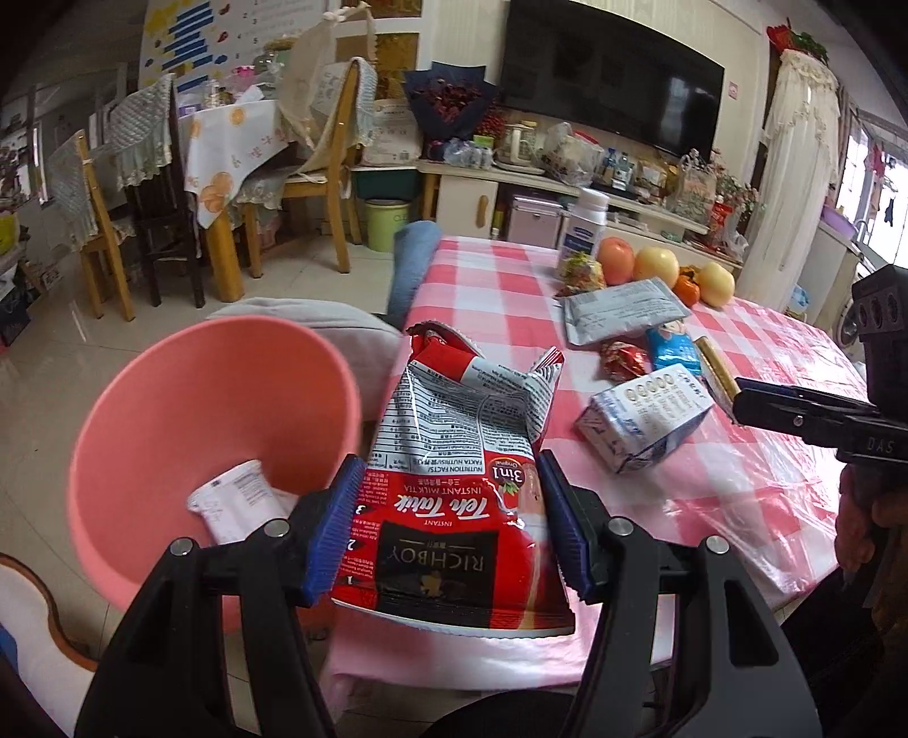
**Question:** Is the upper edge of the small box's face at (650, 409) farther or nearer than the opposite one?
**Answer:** farther

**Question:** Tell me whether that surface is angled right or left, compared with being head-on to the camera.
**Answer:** right

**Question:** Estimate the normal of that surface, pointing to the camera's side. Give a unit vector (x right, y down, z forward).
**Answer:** x=0.13, y=-0.68, z=-0.73

